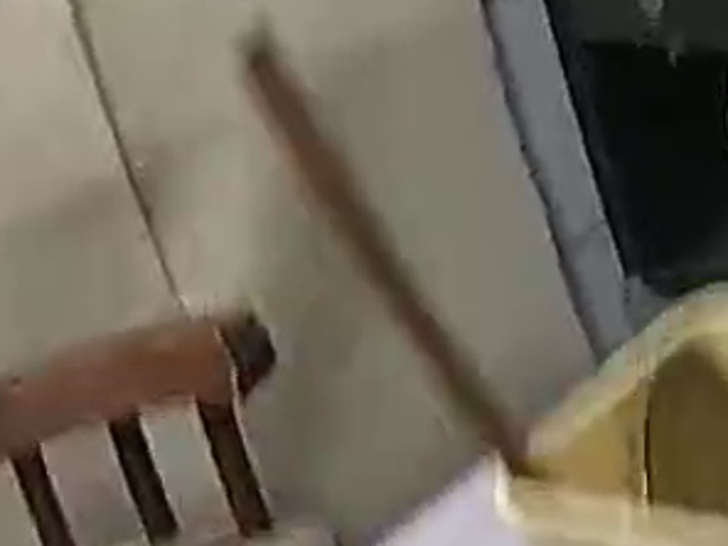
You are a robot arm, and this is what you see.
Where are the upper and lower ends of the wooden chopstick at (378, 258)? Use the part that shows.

(247, 39) and (522, 470)

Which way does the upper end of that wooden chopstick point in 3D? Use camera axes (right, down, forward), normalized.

[-0.57, -0.81, -0.09]

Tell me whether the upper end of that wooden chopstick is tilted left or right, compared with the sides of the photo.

Left.

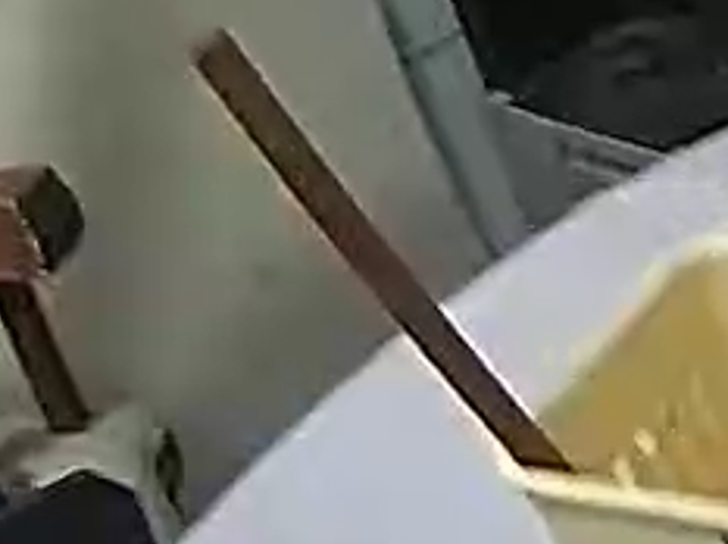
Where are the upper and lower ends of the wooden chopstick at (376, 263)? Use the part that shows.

(203, 39) and (559, 479)

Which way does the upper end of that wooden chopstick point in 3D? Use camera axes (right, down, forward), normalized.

[-0.62, -0.74, -0.26]

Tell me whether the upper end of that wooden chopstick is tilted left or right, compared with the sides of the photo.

Left.

